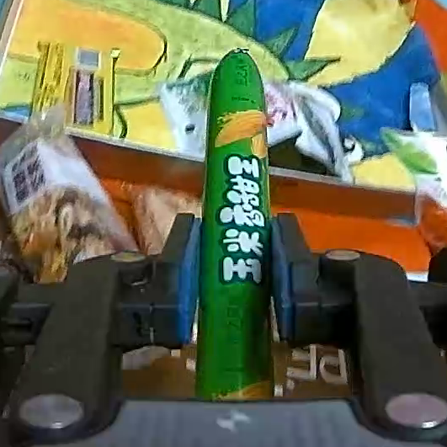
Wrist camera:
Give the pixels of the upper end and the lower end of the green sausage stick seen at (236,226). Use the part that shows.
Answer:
(241,50) and (230,400)
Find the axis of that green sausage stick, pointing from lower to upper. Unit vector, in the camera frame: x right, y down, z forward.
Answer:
[0.04, -0.82, 0.57]
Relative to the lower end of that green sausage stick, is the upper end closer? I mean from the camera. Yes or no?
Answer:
No
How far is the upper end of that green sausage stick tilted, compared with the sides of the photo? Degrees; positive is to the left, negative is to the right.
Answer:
-2
